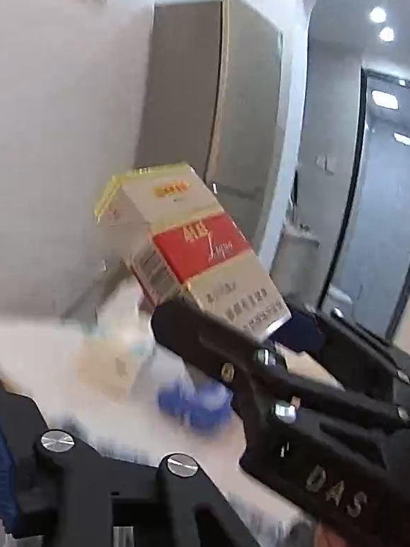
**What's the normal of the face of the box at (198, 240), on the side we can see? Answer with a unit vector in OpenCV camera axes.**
x=0.60, y=-0.54, z=-0.59

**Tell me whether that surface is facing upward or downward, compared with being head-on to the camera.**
up

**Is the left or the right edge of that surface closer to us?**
left

